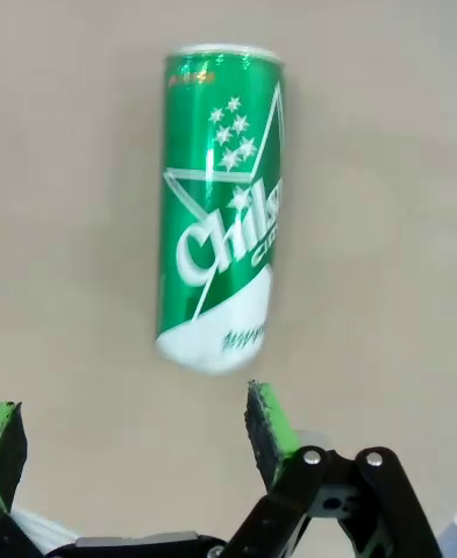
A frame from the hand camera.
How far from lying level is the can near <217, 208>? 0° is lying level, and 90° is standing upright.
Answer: 2°
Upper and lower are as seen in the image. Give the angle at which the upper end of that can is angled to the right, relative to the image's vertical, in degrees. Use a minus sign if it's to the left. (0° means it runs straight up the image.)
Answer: 1
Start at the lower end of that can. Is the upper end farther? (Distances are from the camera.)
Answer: no
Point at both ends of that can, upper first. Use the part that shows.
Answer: <215, 44> and <211, 373>
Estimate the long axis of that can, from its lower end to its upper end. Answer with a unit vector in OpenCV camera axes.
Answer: x=0.04, y=-0.95, z=-0.32
